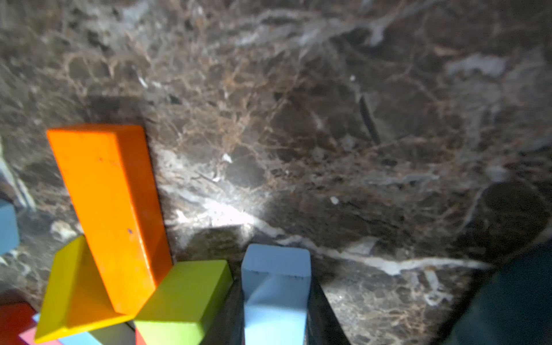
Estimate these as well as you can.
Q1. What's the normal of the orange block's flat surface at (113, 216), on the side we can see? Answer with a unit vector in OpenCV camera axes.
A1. [-0.10, 0.34, -0.93]

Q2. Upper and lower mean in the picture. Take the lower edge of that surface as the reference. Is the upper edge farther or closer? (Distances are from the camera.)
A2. Closer

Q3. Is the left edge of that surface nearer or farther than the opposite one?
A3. Farther

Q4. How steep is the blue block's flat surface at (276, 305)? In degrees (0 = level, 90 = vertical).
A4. 4°

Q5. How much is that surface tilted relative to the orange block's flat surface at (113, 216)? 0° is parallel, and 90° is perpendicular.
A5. 3°

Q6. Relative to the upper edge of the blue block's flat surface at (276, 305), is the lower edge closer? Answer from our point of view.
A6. Nope

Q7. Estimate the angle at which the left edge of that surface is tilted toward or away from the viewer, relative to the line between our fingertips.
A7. 6° away from the viewer

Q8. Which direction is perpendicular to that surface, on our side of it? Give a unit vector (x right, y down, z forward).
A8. [-0.10, 0.28, -0.95]

